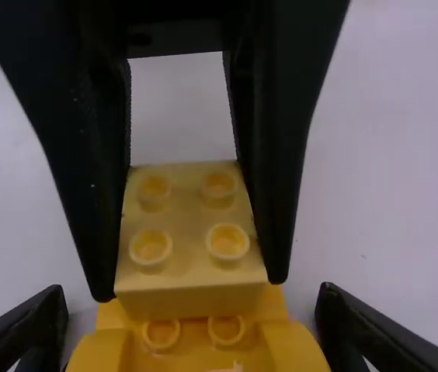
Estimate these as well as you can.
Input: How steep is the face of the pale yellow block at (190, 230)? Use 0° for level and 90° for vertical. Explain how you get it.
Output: Normal (right, down, forward): x=0.07, y=-0.63, z=-0.78
Up: x=0.06, y=-0.67, z=-0.74
Result: 4 degrees
